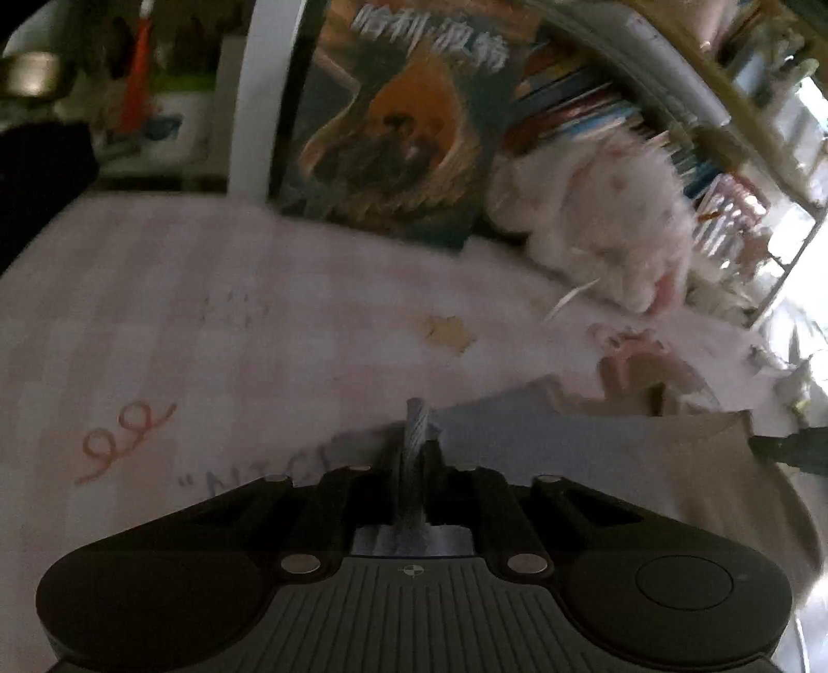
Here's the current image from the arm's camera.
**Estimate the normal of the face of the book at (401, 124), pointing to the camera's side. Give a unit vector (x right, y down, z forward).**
x=0.04, y=0.49, z=-0.87

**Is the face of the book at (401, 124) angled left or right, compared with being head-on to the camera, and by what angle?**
0°

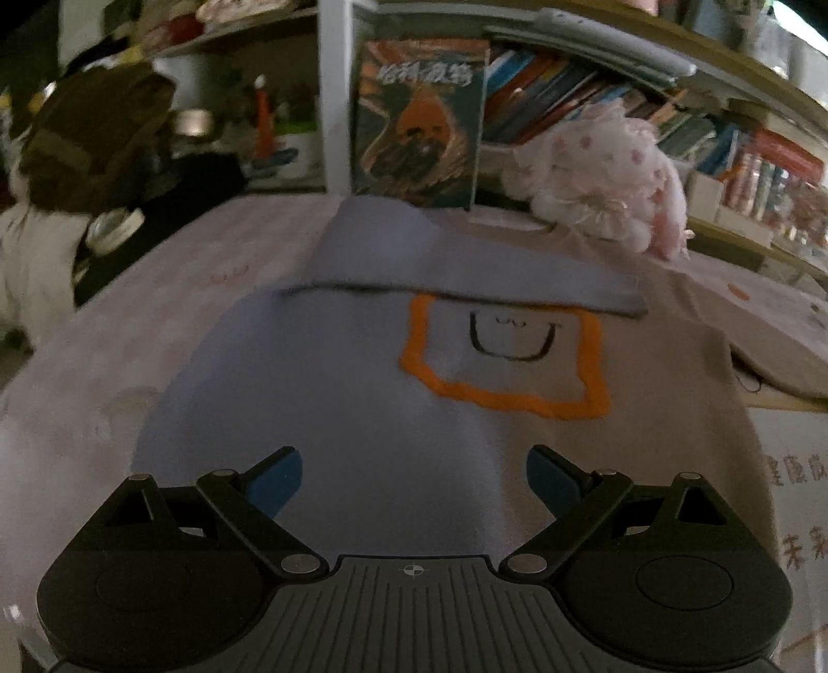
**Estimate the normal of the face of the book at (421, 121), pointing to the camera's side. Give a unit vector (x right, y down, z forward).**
x=-0.35, y=0.38, z=-0.86

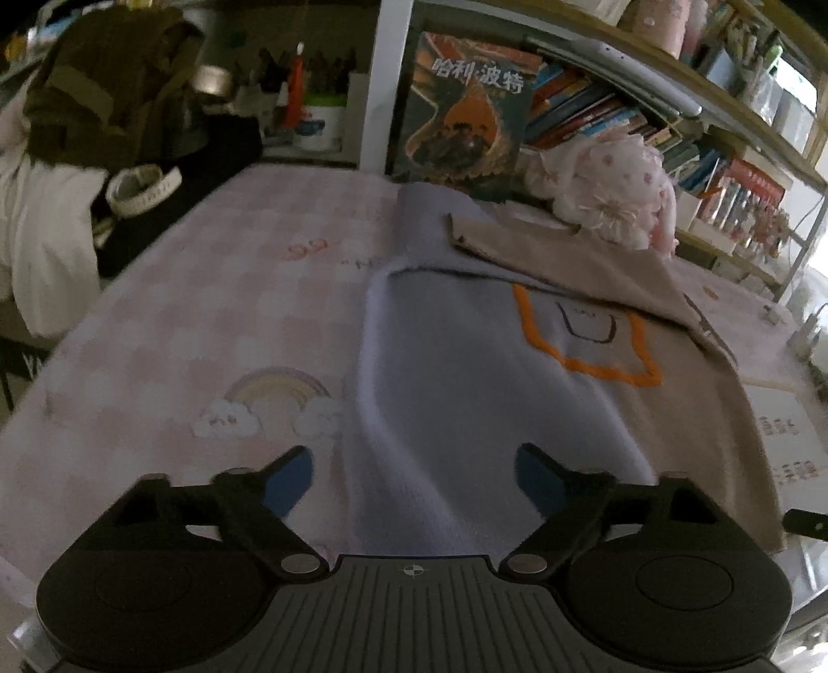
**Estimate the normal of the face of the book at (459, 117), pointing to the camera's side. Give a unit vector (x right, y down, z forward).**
x=-0.19, y=0.44, z=-0.88

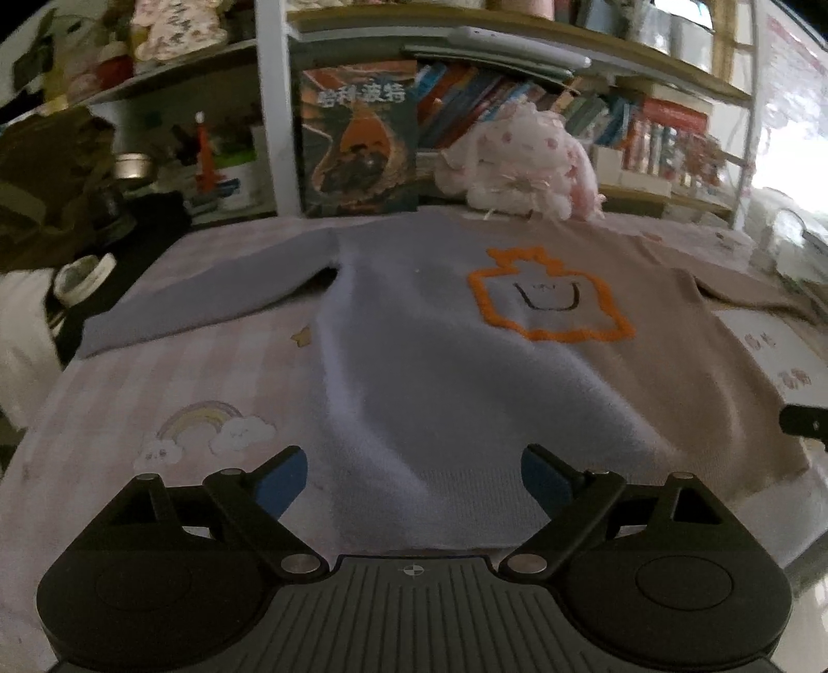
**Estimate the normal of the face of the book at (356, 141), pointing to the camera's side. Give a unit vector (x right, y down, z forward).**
x=-0.07, y=0.39, z=-0.92

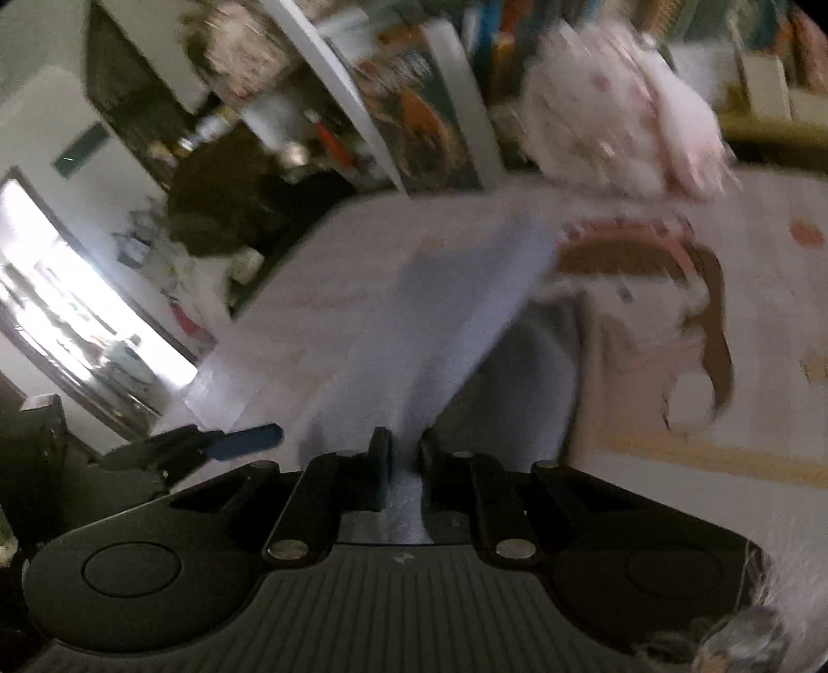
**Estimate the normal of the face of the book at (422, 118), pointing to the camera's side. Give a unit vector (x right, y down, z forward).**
x=-0.73, y=0.56, z=-0.39

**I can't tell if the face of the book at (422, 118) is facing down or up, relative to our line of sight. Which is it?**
down

